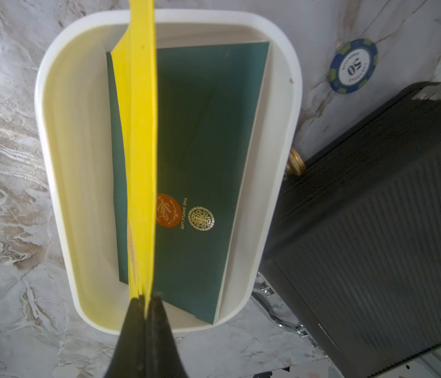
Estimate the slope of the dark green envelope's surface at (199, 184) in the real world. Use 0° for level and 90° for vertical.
25°

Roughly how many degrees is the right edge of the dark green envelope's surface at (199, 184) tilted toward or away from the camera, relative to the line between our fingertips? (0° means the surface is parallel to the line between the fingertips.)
21° toward

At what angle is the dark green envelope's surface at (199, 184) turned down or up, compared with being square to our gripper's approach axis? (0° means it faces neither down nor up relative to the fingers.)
1° up

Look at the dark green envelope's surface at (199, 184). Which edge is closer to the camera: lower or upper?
upper

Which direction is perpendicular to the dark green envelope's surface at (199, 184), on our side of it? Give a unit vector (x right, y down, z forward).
(-0.06, 0.40, -0.92)

